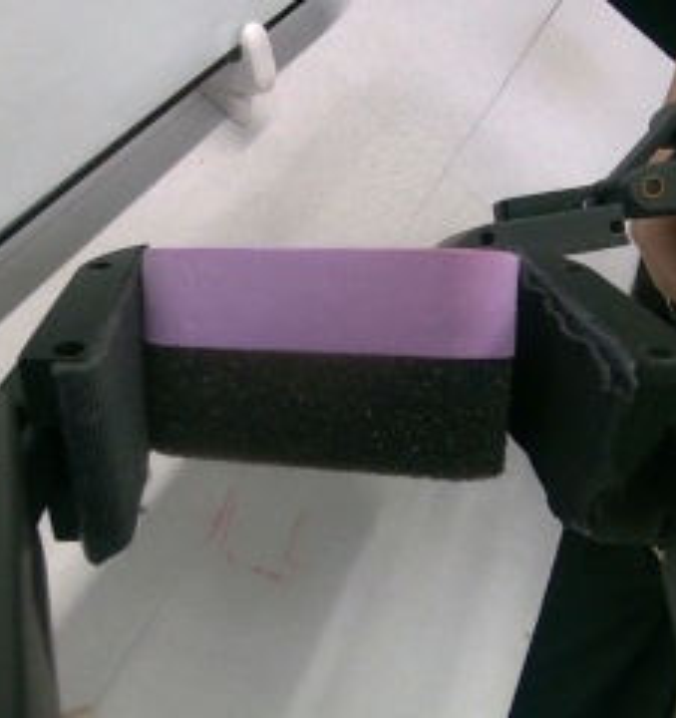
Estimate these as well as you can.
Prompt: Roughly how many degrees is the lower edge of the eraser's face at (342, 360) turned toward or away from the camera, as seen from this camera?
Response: 13° away.

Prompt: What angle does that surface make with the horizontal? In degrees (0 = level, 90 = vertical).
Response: 51°.

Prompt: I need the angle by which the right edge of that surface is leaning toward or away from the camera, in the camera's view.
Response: 4° toward.

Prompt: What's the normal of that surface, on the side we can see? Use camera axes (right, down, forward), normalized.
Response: [-0.08, 0.23, -0.97]

